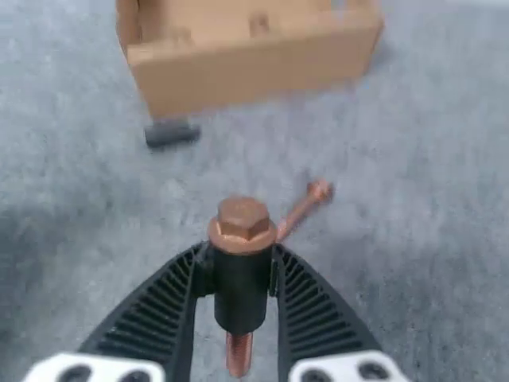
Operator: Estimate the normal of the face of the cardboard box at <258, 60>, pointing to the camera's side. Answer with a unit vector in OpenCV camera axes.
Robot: x=0.23, y=0.84, z=-0.49
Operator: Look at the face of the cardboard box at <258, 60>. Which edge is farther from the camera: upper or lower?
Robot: Lower
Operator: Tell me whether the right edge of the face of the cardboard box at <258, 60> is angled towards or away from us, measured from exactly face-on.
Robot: Away
